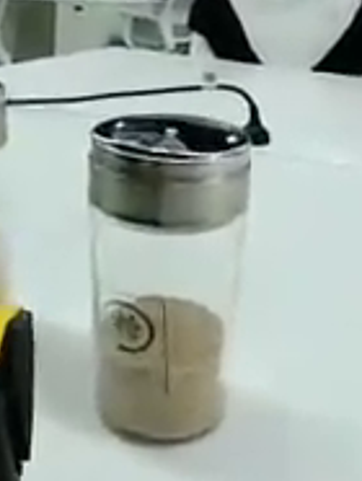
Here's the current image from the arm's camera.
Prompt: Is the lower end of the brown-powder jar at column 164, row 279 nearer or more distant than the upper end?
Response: More distant.

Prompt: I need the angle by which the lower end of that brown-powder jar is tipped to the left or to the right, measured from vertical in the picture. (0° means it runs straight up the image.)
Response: 4 deg left.

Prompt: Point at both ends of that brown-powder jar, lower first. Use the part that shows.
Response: column 156, row 443 and column 176, row 114

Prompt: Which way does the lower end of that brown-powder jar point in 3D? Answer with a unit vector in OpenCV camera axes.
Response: (-0.07, 0.90, 0.42)

